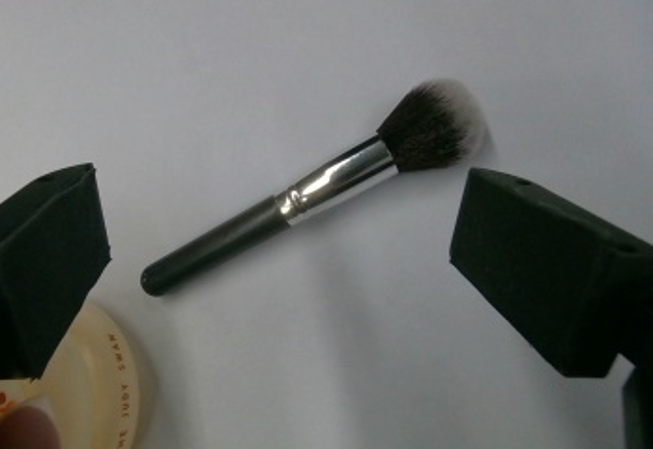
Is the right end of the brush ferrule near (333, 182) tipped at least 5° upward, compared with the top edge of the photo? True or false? true
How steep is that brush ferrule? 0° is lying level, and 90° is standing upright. 4°
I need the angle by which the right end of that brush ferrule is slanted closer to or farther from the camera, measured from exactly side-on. 5° closer
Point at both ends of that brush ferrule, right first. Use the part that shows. (388, 151) and (281, 212)
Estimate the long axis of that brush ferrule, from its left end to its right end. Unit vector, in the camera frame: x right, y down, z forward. [0.87, -0.47, -0.15]
